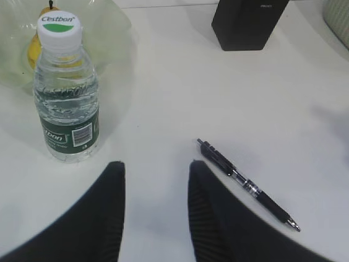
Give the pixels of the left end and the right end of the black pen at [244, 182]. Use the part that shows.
[197, 140] and [300, 231]
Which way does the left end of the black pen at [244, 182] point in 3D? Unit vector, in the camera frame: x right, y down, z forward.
x=-0.72, y=-0.64, z=0.26
